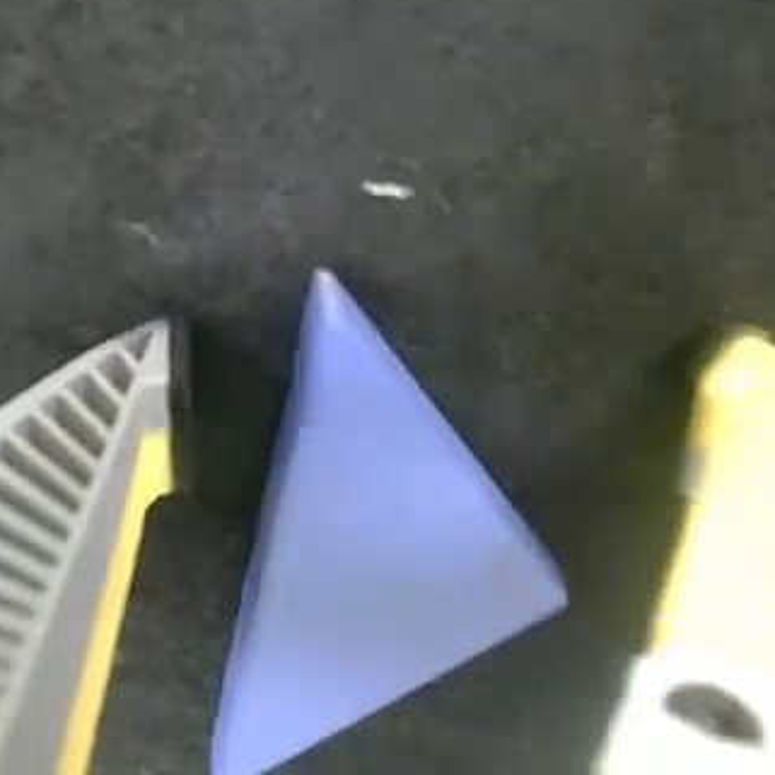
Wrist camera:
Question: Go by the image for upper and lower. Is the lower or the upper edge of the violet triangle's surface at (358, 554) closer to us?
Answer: Upper

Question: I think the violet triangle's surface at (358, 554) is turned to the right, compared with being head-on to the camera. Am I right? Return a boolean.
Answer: True

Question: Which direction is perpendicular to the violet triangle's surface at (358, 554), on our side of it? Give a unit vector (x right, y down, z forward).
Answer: x=0.15, y=0.56, z=-0.82

